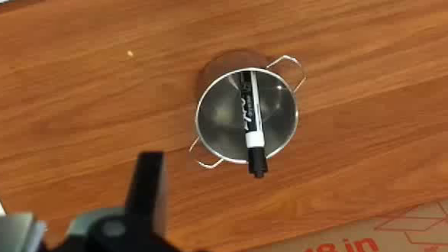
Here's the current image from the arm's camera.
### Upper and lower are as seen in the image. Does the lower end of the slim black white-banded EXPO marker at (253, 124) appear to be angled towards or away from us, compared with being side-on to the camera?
Towards

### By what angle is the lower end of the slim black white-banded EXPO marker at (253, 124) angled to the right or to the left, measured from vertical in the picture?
Right by 6°

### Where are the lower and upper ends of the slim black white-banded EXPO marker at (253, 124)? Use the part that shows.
(258, 177) and (247, 71)

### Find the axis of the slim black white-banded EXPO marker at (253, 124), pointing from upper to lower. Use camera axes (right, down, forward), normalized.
[0.10, 0.98, -0.17]

